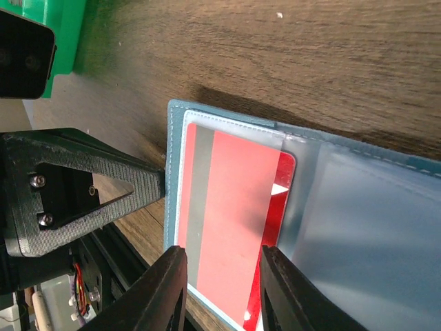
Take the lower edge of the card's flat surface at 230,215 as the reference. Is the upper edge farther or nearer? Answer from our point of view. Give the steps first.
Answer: Normal (right, down, forward): [-0.66, 0.18, -0.73]
Result: Nearer.
